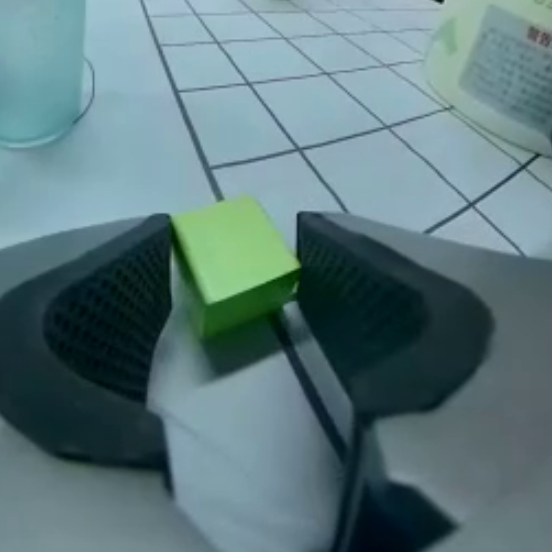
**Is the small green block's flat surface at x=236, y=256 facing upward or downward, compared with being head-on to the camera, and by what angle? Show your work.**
Normal (right, down, forward): [0.18, -0.44, -0.88]
Result: 29 degrees up

